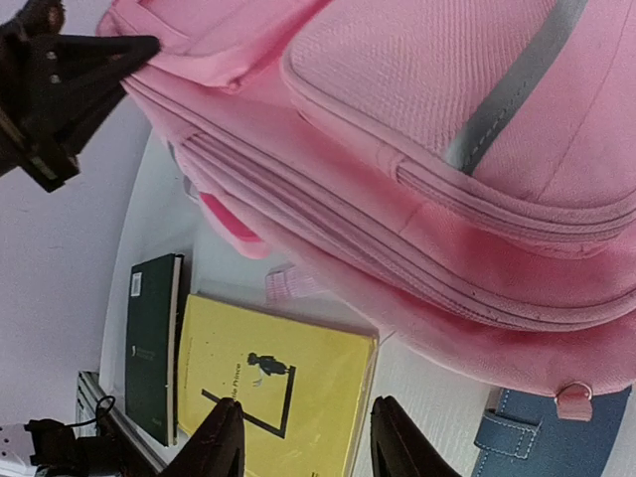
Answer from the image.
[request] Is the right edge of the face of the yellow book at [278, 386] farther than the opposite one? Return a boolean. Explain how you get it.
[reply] Normal (right, down, forward): [-0.58, -0.24, -0.78]
Result: False
